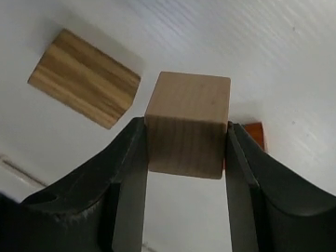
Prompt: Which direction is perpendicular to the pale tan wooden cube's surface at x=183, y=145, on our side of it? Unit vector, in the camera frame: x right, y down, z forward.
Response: (-0.18, 0.59, -0.79)

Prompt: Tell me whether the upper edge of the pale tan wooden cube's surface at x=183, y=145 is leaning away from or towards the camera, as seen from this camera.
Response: towards

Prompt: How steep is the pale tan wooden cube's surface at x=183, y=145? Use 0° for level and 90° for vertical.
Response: 7 degrees

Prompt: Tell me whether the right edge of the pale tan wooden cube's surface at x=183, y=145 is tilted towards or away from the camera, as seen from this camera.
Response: towards

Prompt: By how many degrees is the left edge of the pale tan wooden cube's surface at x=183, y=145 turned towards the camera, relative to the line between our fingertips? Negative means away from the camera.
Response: -8

